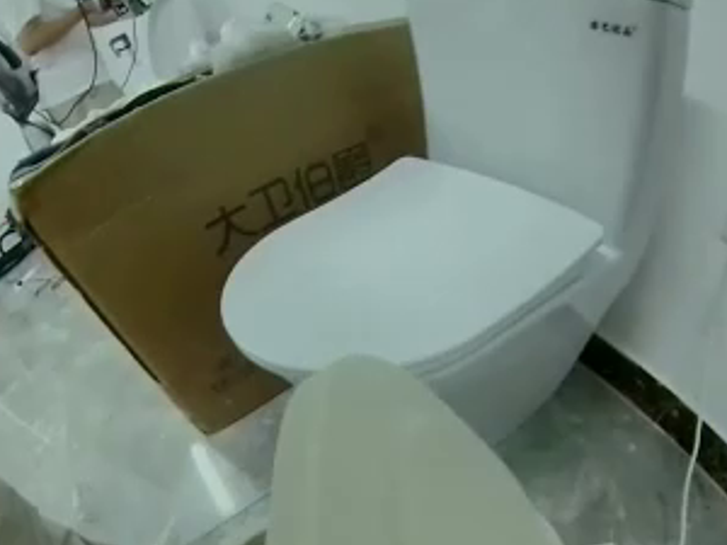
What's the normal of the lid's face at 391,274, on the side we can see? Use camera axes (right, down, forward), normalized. x=-0.17, y=-0.79, z=-0.58
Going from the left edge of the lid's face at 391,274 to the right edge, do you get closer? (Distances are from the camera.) yep
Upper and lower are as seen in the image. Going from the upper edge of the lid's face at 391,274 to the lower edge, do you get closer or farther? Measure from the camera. closer
